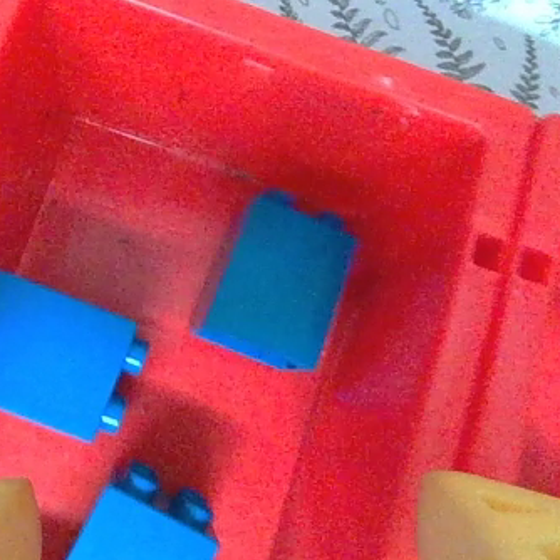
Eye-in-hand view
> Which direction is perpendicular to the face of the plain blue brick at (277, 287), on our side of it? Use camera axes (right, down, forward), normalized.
x=0.21, y=-0.18, z=-0.96
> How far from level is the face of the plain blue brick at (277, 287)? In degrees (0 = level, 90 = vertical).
2°
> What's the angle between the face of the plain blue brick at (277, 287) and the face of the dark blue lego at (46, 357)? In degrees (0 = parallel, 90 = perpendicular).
3°
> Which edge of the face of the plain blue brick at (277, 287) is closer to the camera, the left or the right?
Left
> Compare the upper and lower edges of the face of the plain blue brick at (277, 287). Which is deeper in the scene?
Upper
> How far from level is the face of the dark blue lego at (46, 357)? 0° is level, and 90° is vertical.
2°
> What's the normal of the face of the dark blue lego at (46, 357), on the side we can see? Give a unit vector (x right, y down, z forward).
x=0.20, y=-0.12, z=-0.97
